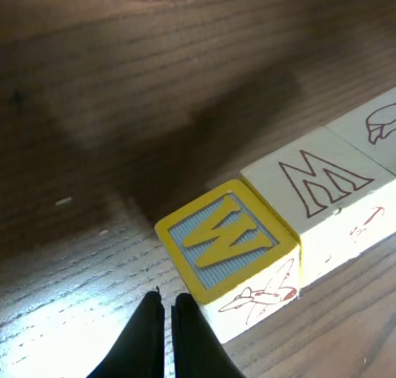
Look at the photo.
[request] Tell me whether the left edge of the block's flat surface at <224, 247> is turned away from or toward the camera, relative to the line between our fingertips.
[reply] Away
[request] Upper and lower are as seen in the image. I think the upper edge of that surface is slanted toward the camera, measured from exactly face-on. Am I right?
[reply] No
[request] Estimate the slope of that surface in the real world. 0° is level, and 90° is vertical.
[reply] 57°
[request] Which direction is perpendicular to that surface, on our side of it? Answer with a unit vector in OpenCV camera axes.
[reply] x=-0.17, y=-0.57, z=-0.80
